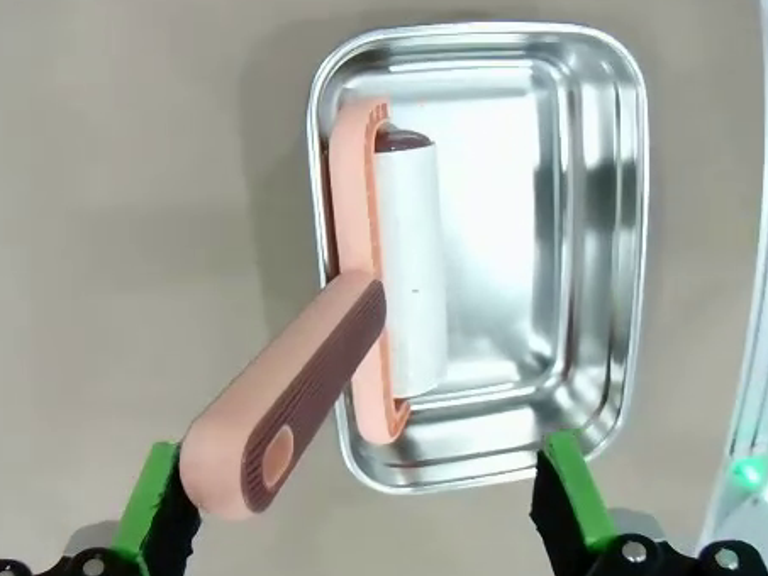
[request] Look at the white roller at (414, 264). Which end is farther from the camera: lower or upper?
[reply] Lower.
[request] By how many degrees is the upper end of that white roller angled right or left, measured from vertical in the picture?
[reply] Left by 5 deg.
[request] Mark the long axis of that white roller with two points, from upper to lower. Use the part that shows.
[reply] (402, 132) and (423, 395)
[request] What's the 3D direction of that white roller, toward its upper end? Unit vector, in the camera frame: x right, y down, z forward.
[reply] [-0.09, -0.93, -0.36]
